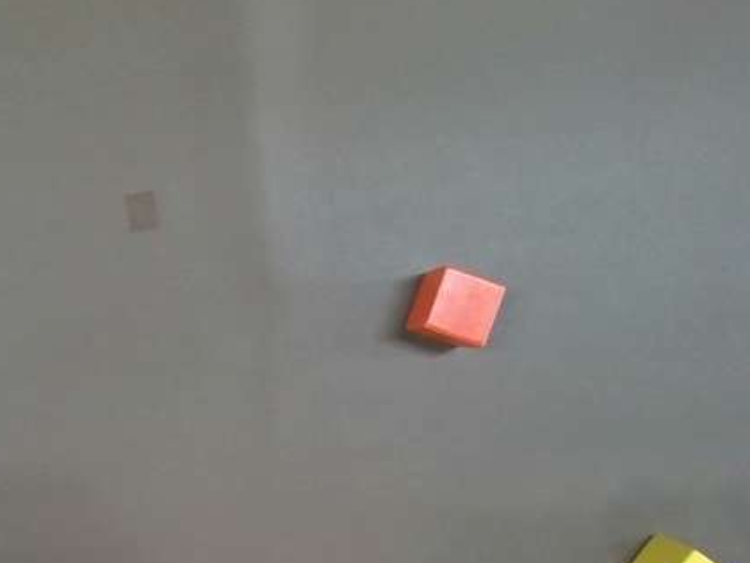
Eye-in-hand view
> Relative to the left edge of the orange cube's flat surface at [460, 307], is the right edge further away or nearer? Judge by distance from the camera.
Further away.
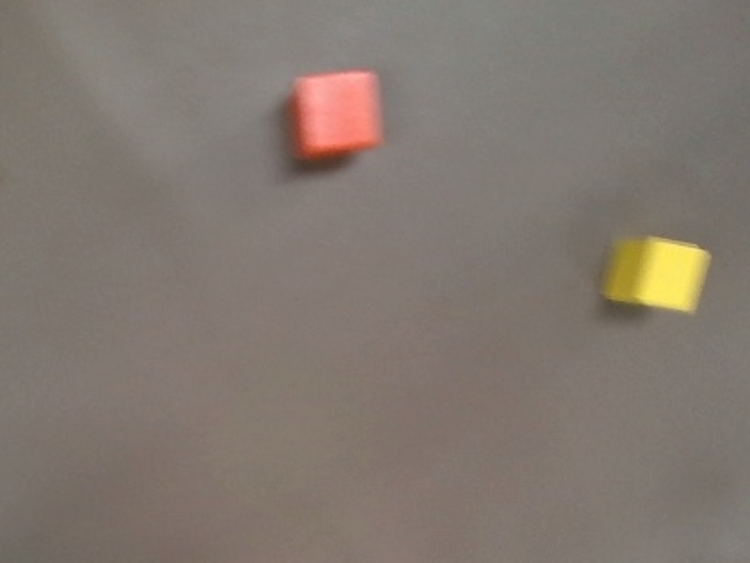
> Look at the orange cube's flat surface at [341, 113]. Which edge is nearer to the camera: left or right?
The left edge.
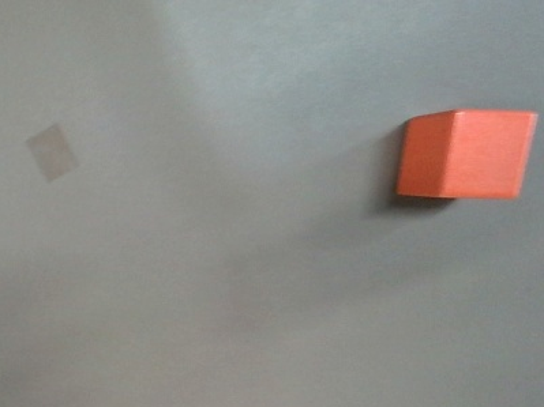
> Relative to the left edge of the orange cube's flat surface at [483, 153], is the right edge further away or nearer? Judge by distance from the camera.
Further away.
